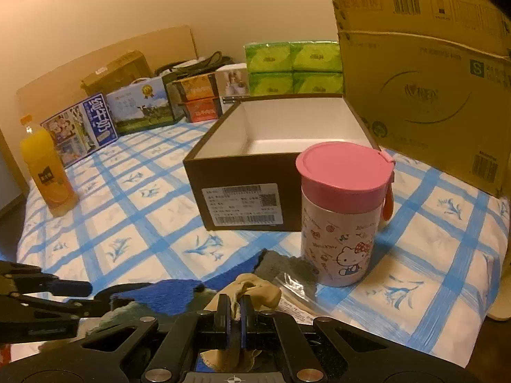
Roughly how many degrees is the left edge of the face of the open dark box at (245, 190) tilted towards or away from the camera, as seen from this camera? away by 14 degrees
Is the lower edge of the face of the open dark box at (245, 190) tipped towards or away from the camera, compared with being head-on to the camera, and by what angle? away by 34 degrees
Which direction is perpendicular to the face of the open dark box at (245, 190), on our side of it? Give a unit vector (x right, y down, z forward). (-0.17, 0.55, -0.82)
